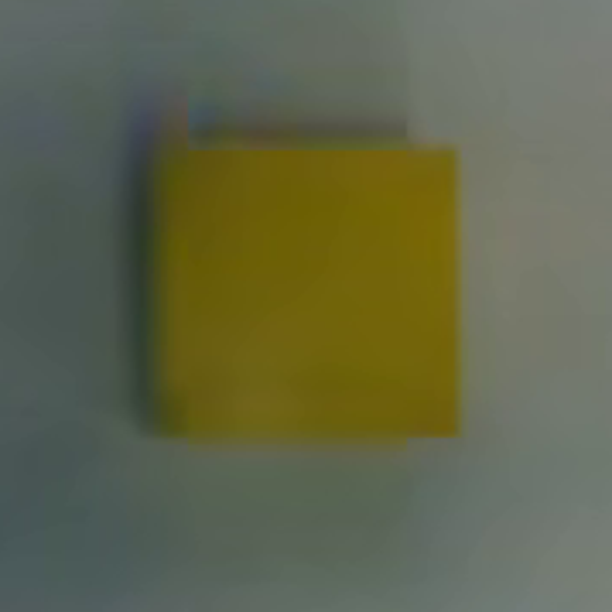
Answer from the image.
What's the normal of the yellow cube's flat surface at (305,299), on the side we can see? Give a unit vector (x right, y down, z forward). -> x=0.09, y=-0.04, z=-0.99
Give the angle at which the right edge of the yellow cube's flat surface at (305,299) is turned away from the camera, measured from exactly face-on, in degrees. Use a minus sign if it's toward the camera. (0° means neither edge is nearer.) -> 5
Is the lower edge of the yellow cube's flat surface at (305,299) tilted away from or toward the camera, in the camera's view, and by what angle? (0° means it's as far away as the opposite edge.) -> toward the camera by 3 degrees
